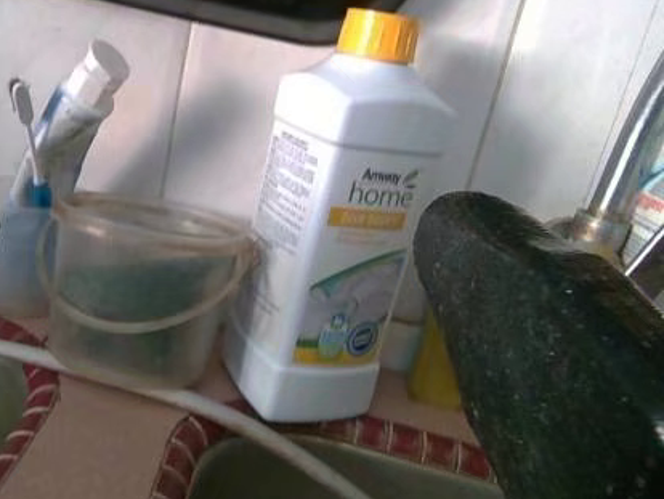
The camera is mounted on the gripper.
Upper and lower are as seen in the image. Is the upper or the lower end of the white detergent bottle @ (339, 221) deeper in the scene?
Lower.

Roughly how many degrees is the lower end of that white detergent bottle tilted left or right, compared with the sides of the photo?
Left by 13 deg.

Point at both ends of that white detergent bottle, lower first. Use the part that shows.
(292, 428) and (386, 13)

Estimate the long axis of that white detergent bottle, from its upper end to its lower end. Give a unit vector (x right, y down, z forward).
(-0.22, 0.94, 0.27)

